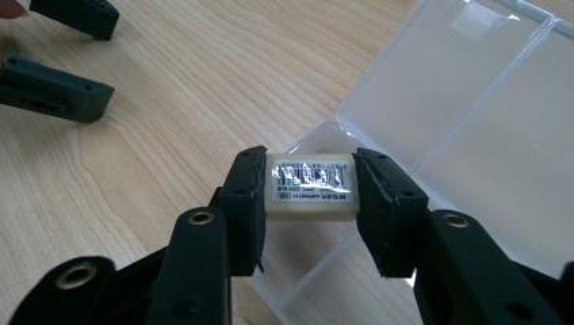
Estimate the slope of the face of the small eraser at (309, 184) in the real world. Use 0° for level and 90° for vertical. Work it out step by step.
Normal (right, down, forward): [0.00, -0.50, -0.86]
Up: [0.02, -0.50, -0.86]
Result: 1°
